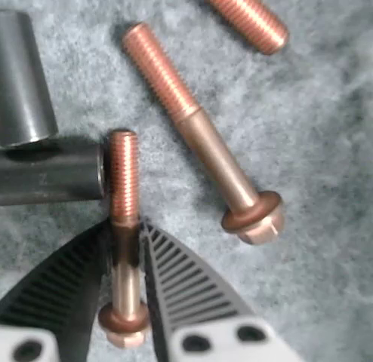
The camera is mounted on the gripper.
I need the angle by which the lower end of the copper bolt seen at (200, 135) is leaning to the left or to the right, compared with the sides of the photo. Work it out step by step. Ends: lower (270, 240); upper (130, 29)
Result: right by 34 degrees
